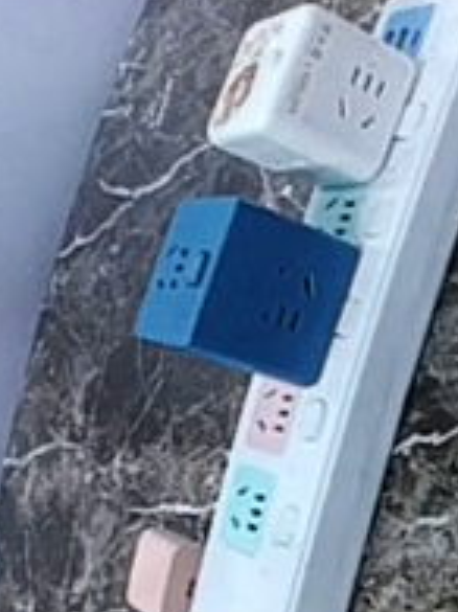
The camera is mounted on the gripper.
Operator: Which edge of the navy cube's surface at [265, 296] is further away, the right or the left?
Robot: the right edge
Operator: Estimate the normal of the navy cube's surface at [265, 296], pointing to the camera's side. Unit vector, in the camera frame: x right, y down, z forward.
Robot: [0.43, 0.05, -0.90]
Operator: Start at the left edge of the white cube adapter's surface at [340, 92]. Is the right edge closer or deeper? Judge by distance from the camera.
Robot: deeper
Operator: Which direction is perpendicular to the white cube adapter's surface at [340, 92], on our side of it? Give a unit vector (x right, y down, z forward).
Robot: [0.45, 0.05, -0.89]
